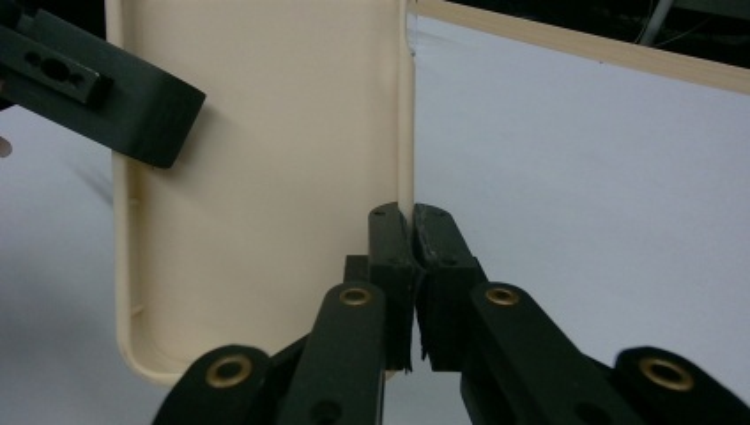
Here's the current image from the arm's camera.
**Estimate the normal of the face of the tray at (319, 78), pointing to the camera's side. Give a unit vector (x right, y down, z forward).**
[-0.01, 0.09, -1.00]

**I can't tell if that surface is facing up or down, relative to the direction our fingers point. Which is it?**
Up.

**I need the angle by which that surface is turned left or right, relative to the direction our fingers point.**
Left by 1°.

